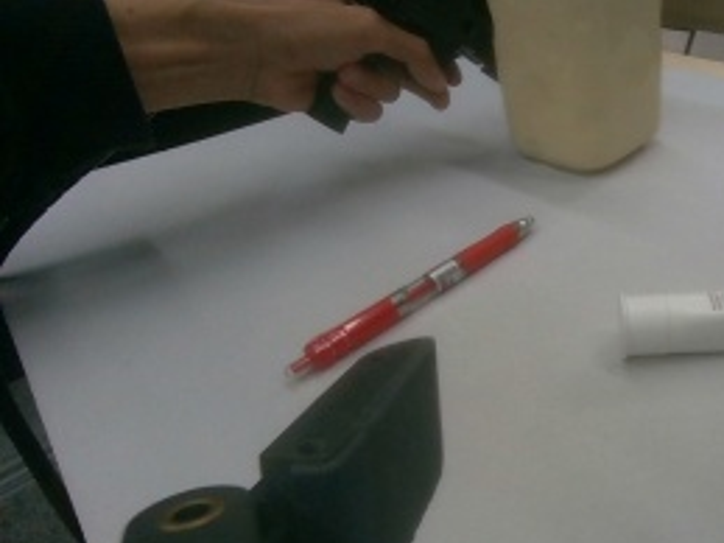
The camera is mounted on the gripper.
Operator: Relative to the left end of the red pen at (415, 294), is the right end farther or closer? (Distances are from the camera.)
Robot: farther
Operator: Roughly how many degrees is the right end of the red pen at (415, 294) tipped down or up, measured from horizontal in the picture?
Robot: 32° up
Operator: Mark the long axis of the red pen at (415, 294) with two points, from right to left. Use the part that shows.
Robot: (533, 221) and (287, 374)
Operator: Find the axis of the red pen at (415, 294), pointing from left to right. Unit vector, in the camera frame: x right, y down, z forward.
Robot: (0.80, -0.48, 0.36)
